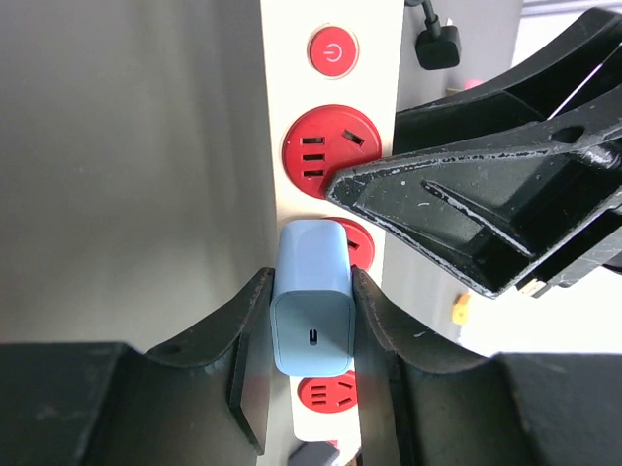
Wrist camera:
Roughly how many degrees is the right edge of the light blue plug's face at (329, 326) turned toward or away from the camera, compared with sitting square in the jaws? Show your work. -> Normal (right, down, forward): [0.01, 0.51, -0.86]
Line between the fingertips: [1.00, 0.00, -0.02]
Result: 2 degrees away
